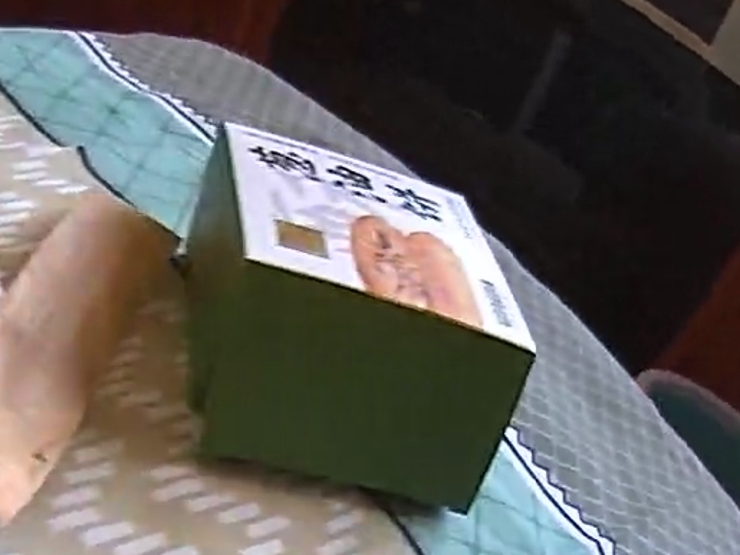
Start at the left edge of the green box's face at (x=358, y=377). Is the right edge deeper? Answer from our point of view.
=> Yes.
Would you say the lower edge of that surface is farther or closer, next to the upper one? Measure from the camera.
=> Farther.
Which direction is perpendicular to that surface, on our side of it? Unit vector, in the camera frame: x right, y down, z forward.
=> [0.29, 0.26, -0.92]
